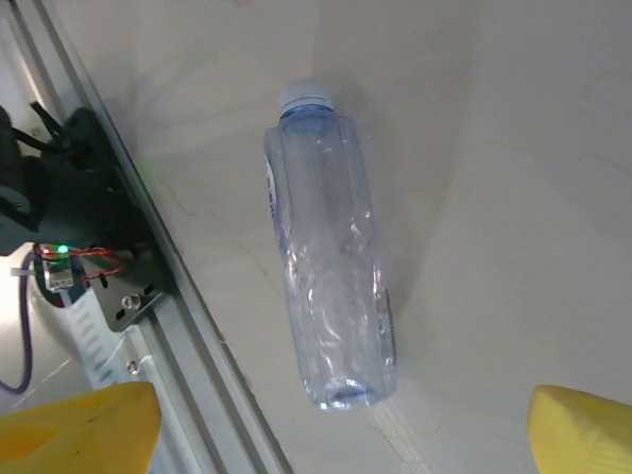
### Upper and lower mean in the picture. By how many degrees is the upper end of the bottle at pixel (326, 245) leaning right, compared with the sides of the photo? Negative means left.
-8

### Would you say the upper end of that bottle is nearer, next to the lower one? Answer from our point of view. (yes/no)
No.

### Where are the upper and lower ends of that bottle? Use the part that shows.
(304, 79) and (348, 408)

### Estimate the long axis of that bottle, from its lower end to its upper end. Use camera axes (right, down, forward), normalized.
(-0.13, -0.98, 0.18)

